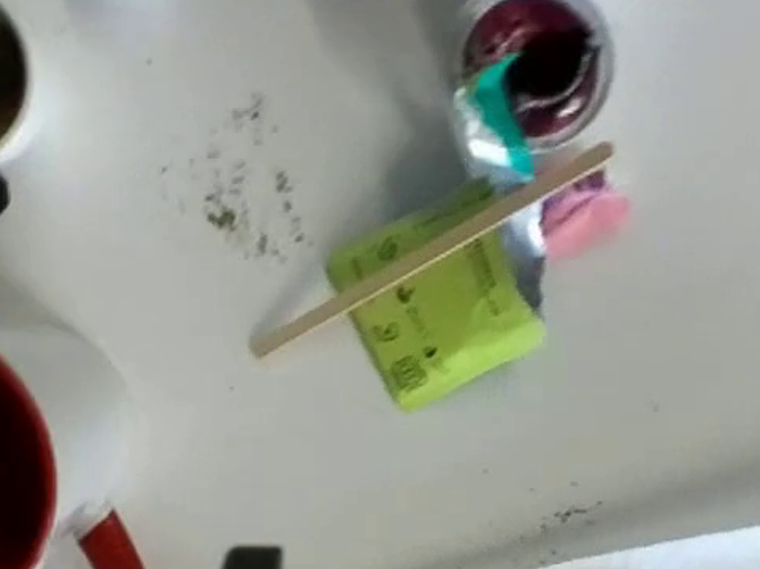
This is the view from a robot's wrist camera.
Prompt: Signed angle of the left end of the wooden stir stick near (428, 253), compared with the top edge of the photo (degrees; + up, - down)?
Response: -30

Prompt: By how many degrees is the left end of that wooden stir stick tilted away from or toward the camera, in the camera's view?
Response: 18° away.

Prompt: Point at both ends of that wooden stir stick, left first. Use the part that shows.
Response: (254, 354) and (612, 146)

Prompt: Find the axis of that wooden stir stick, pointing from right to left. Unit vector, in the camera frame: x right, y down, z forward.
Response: [-0.82, 0.47, 0.34]

